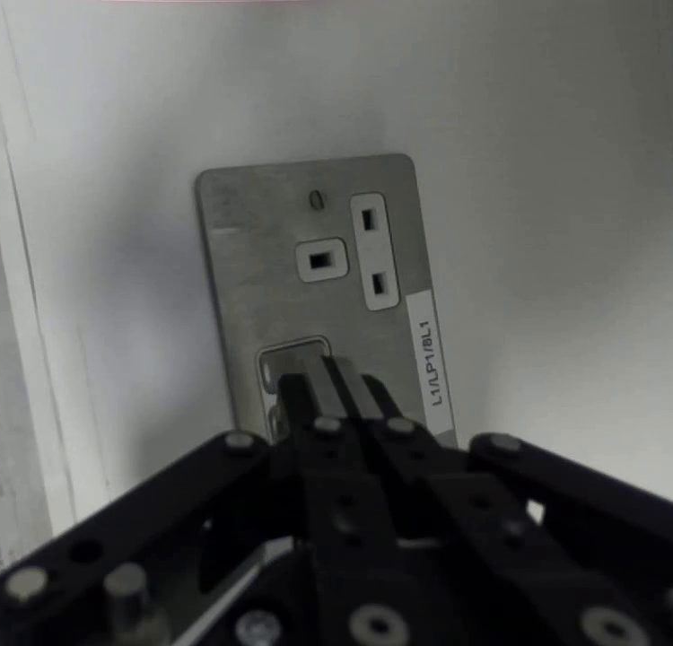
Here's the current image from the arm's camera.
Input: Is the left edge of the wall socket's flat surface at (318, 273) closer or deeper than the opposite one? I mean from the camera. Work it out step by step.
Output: Normal (right, down, forward): (0.58, -0.03, -0.81)
Result: closer
